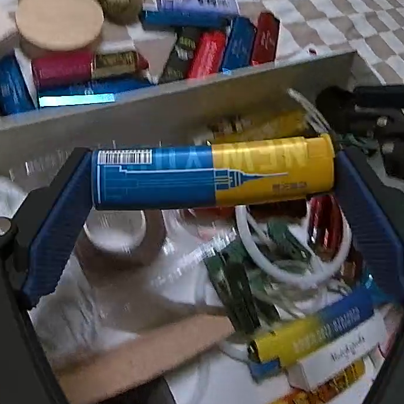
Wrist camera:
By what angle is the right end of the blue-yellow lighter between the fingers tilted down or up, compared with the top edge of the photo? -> 5 deg up
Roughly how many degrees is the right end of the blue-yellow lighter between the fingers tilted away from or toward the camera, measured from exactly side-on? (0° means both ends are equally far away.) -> 4 deg away
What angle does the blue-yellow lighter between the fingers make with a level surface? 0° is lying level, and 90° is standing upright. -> 20 deg
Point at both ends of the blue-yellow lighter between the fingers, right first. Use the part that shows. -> <336, 162> and <90, 182>
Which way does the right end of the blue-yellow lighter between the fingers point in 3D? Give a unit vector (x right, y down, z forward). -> (1.00, -0.08, 0.02)
